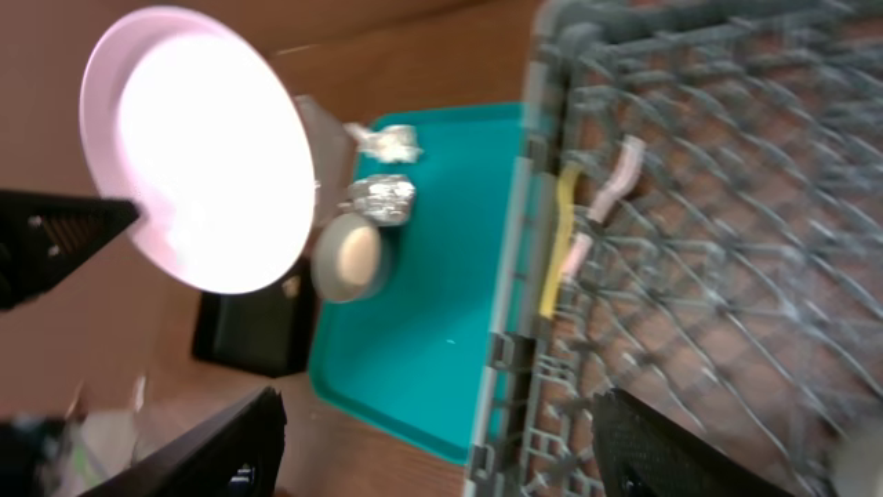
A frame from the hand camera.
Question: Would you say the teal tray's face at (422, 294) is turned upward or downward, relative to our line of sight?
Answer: Upward

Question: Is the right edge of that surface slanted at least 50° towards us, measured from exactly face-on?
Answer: Nope

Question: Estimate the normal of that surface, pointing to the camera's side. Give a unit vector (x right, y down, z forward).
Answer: (-0.56, -0.21, -0.80)

